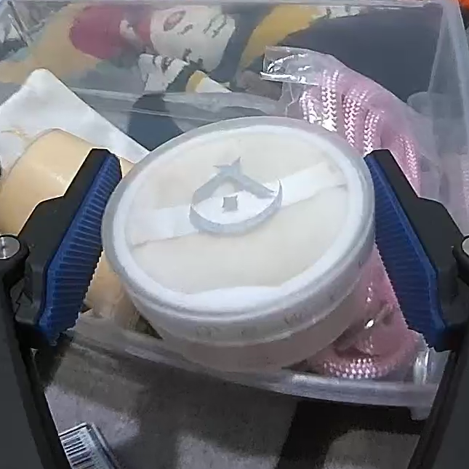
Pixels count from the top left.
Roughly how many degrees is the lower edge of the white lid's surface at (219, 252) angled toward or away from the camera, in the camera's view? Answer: 31° toward.
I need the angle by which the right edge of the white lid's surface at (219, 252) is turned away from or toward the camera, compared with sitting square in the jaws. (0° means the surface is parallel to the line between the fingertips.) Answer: 8° toward.
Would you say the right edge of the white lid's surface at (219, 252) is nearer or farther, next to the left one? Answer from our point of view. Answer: Nearer.
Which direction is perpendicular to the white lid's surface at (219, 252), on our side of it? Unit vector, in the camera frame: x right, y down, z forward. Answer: x=-0.14, y=-0.54, z=-0.83
